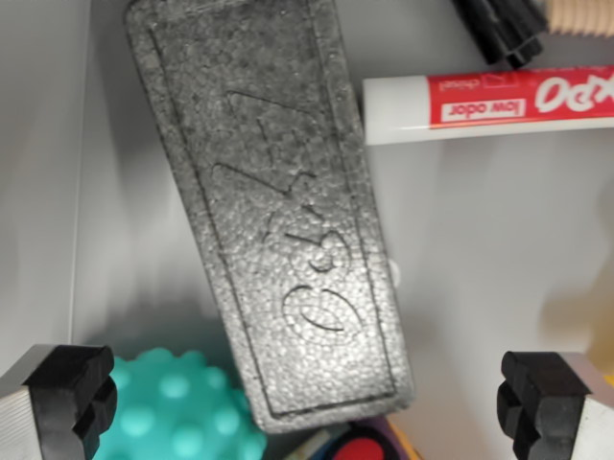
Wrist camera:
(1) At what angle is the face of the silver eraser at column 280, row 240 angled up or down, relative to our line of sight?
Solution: Down by 20°
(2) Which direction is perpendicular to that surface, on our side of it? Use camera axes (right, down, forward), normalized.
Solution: x=0.05, y=0.33, z=-0.94
